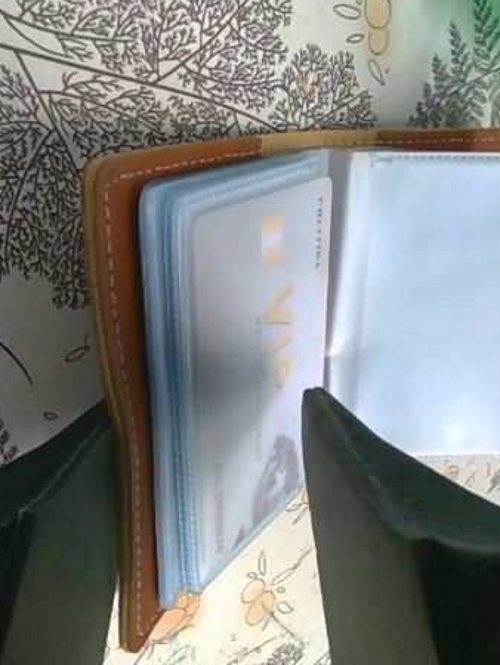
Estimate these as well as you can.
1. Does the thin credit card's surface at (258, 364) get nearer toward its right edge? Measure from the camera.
No
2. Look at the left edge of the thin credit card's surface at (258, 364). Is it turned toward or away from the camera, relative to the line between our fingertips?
Toward the camera
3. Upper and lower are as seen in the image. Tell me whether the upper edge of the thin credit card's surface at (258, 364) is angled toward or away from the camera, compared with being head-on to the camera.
Toward the camera
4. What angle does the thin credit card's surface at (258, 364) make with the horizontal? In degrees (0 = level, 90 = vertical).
15°
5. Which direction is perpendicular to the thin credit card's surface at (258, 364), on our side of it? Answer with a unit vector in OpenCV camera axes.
[0.83, 0.20, -0.52]
